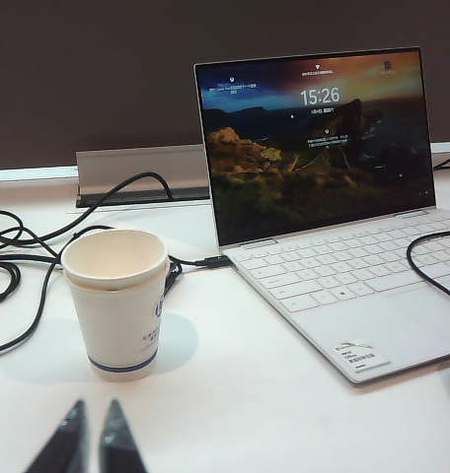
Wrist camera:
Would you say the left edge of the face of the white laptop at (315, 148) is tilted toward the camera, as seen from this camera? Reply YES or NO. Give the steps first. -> Normal (right, down, forward): [0.42, 0.06, -0.90]
Result: YES
